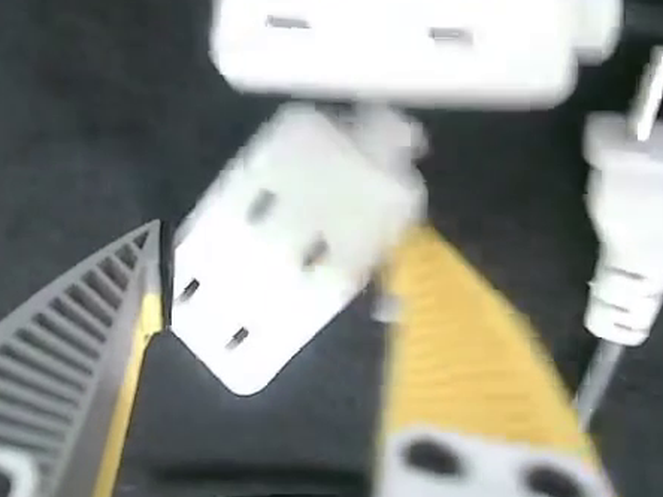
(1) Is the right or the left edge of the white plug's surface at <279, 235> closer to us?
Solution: Right
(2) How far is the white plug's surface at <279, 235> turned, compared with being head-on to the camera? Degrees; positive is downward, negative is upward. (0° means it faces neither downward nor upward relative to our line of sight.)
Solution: 19
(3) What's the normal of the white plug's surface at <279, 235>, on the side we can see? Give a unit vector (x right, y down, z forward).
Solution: x=-0.09, y=0.34, z=-0.94
